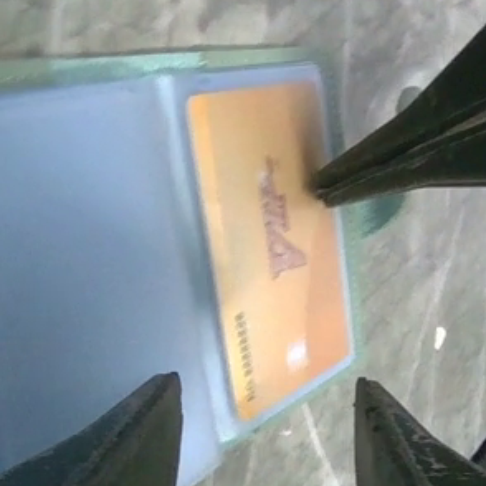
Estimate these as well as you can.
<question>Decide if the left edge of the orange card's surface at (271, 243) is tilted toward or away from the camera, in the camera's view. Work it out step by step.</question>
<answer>Normal (right, down, forward): [0.74, 0.02, -0.67]
Result: Toward the camera</answer>
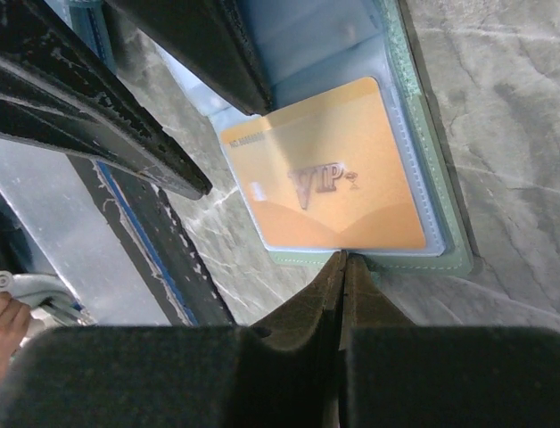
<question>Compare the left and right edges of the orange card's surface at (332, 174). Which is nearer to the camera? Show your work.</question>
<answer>Normal (right, down, forward): [-0.72, 0.43, -0.54]
Result: The right edge</answer>
